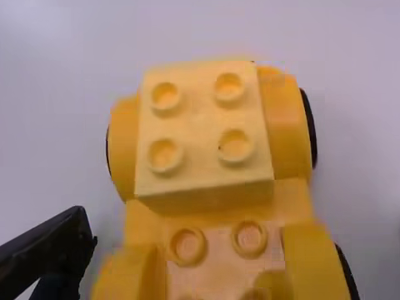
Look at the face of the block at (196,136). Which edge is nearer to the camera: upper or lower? the lower edge
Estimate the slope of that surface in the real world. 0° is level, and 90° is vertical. 4°
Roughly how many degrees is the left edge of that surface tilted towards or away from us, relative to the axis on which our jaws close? away from us by 6°
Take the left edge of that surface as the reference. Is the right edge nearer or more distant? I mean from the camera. nearer
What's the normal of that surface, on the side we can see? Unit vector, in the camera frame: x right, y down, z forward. (-0.24, -0.34, -0.91)
